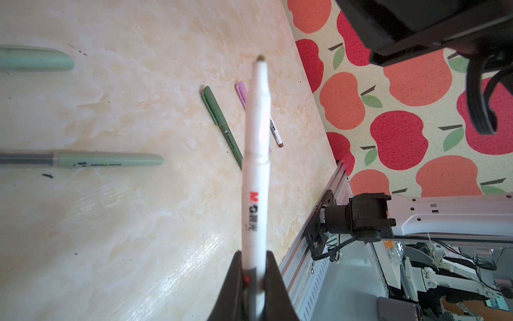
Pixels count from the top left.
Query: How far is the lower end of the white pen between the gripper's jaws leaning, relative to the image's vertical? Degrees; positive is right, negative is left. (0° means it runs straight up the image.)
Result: -2
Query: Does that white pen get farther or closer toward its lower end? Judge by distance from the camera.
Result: Farther.
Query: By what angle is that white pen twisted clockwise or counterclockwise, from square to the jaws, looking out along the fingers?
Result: 2° clockwise.
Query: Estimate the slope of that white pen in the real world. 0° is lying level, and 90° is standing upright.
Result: 23°.
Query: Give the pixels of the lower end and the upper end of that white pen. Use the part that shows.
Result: <251, 320> and <259, 55>
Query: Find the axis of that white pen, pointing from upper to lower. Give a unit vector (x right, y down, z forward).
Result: [-0.03, 0.97, 0.23]
